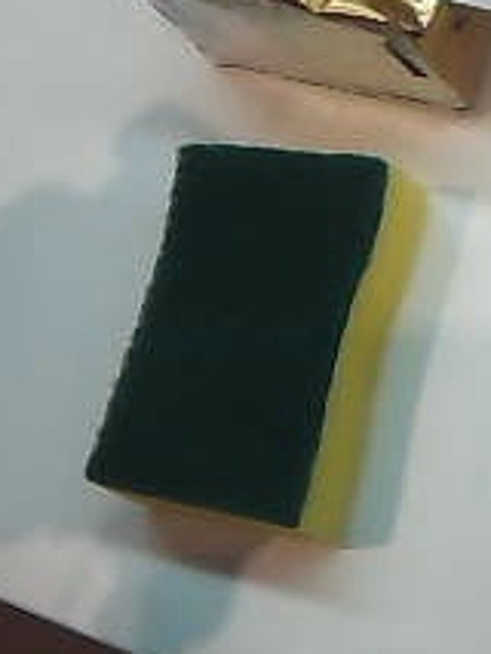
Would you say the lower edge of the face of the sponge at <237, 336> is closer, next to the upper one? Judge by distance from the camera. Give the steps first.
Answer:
Normal (right, down, forward): x=-0.54, y=-0.28, z=-0.80
Result: yep
